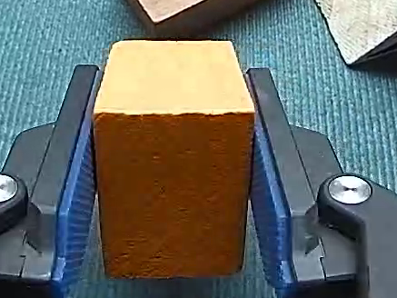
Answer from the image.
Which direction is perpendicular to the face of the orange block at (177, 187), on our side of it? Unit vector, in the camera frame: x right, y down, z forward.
(0.02, 0.50, -0.86)
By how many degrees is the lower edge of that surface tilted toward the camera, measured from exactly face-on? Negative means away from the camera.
-34
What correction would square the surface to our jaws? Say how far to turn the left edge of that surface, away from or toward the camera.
Turn it 2° toward the camera
